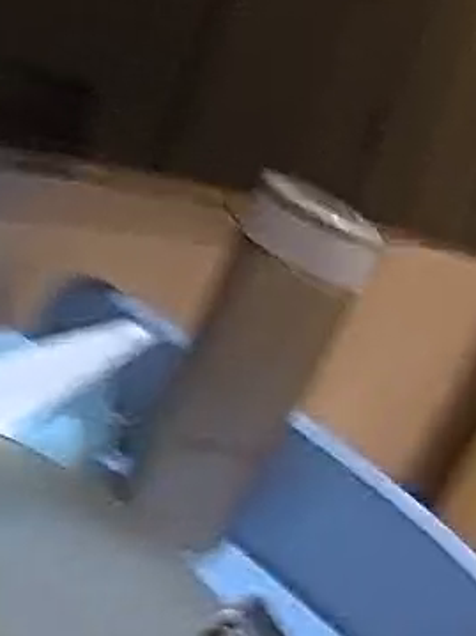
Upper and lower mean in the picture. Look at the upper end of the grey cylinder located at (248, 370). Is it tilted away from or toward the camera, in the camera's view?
toward the camera

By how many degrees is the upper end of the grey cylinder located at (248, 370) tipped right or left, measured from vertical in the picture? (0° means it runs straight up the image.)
25° right

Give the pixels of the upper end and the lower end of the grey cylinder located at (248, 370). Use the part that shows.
(326, 197) and (163, 540)

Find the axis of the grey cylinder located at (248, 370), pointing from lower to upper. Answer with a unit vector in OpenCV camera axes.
(0.41, -0.87, -0.27)

